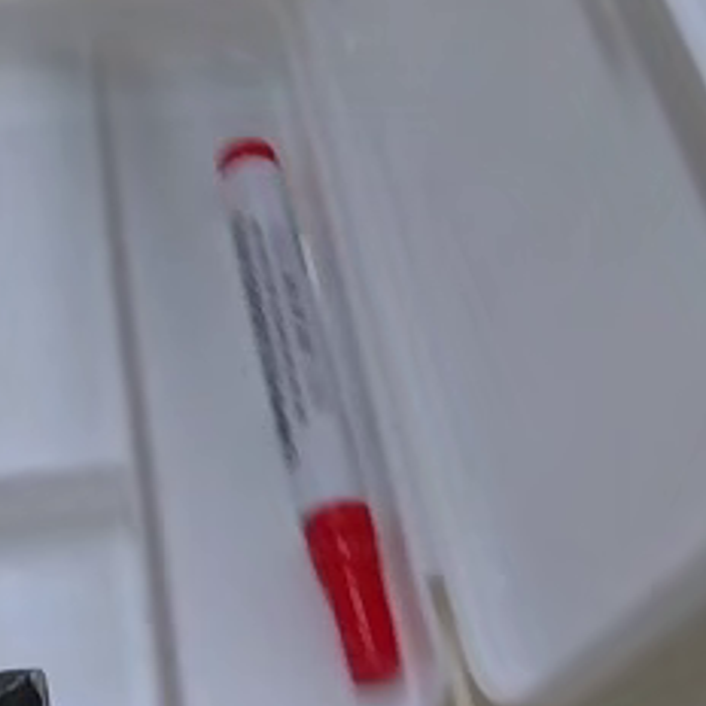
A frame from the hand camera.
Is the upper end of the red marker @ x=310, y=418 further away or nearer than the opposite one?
further away
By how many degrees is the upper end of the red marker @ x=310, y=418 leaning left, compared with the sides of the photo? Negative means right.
14
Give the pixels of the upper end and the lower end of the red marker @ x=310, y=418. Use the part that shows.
x=239, y=139 and x=378, y=683
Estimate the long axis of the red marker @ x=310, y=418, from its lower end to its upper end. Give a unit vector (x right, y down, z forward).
(-0.22, -0.76, 0.61)
